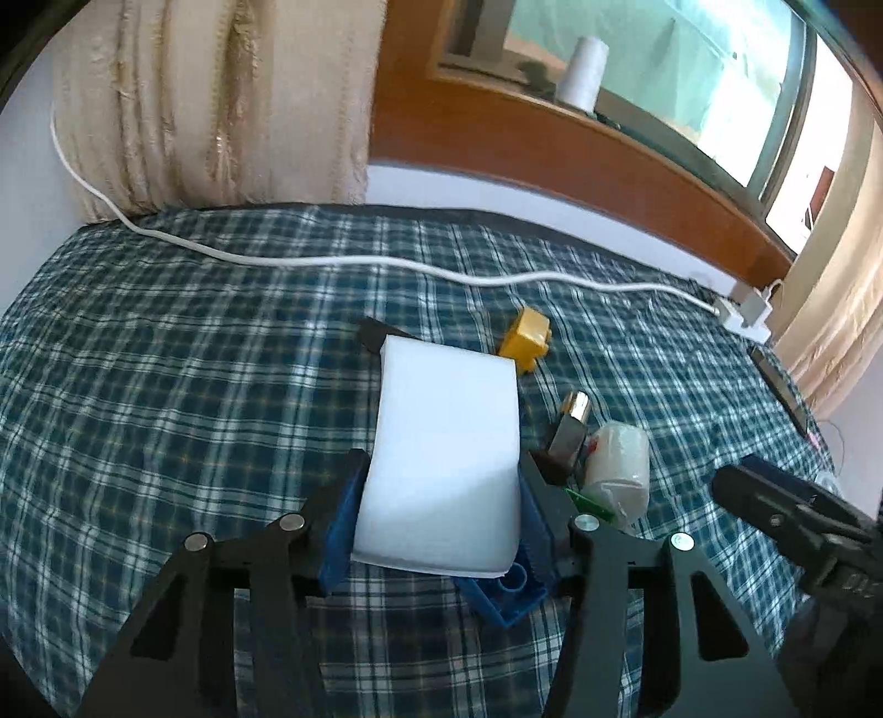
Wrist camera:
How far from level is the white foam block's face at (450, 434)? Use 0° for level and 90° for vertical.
6 deg

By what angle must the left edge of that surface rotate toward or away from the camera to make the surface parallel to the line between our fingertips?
turn it away from the camera by 10 deg

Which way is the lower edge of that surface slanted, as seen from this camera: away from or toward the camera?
toward the camera

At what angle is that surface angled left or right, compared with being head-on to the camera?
right by 14 deg

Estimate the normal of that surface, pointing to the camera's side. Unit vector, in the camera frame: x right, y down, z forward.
x=0.20, y=-0.59, z=-0.78

